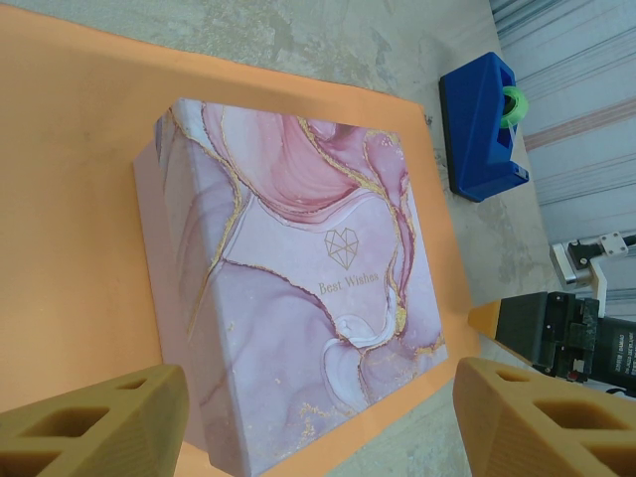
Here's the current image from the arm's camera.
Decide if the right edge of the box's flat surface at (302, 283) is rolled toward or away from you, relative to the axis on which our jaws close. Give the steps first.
Normal (right, down, forward): (0.67, -0.19, -0.72)
Line between the fingertips: (1.00, 0.01, 0.00)
Result: away
